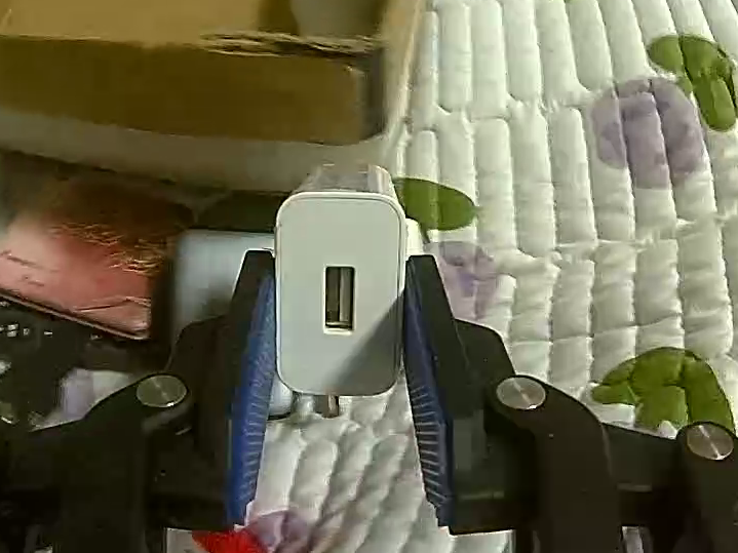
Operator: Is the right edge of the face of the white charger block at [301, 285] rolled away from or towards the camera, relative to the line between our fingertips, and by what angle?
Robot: 2 deg towards
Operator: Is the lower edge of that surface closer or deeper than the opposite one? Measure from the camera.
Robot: Deeper
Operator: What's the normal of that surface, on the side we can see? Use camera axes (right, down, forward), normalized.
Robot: (0.01, 0.24, -0.97)
